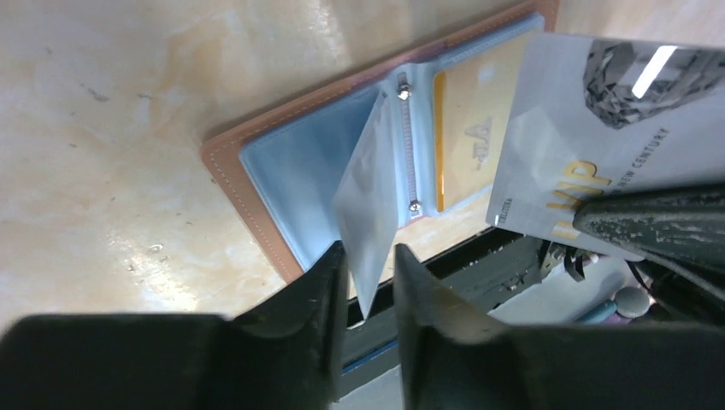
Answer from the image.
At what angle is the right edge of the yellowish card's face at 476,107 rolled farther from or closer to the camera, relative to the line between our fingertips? Farther from the camera by 25 deg.
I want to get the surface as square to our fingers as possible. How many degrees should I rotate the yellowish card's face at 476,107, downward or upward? Turn it downward by 8 deg.
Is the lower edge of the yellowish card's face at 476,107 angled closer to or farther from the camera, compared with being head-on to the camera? Farther from the camera.
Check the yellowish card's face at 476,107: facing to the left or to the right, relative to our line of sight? To the right.
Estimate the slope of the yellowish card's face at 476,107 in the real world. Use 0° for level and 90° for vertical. 3 deg.
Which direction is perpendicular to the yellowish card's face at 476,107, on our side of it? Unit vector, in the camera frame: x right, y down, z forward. [0.41, 0.60, -0.68]
